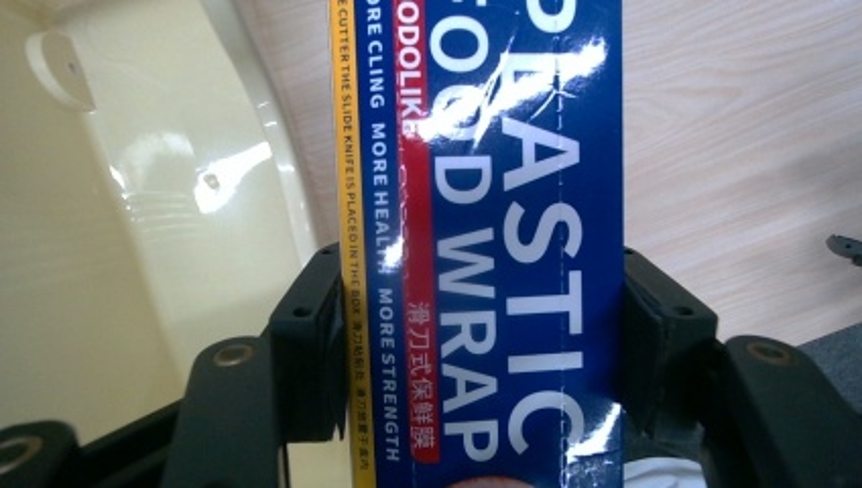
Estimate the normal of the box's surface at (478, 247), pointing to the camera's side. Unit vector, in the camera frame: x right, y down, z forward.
[0.04, 0.06, -1.00]
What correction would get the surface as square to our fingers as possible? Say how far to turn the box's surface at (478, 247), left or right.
Turn it 3° left
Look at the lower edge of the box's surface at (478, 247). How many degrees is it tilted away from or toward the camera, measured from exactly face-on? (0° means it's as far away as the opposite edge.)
4° away
